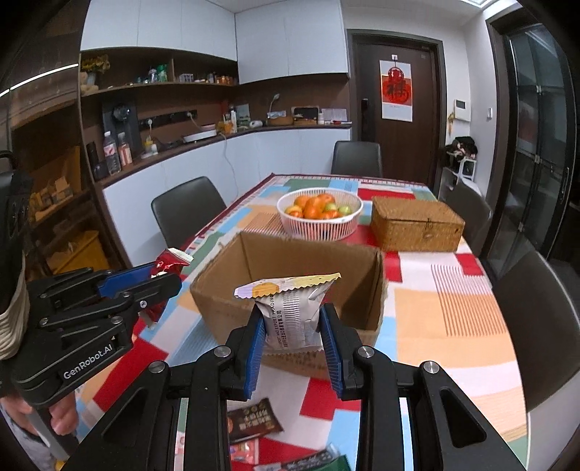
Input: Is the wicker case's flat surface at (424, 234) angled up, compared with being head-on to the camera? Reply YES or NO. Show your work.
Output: Normal (right, down, forward): (-0.13, 0.48, -0.87)
Result: NO
